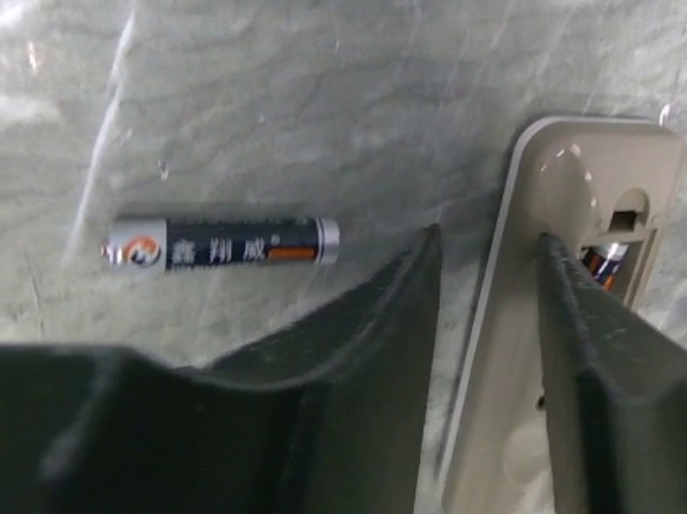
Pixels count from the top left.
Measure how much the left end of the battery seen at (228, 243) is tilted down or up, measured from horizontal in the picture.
1 deg down
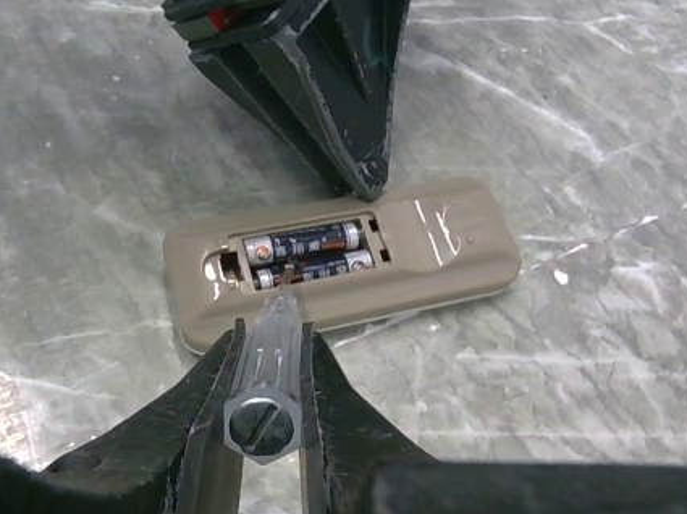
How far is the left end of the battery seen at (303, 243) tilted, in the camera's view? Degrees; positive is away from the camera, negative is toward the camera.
-15
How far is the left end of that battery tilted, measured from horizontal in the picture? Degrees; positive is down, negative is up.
10
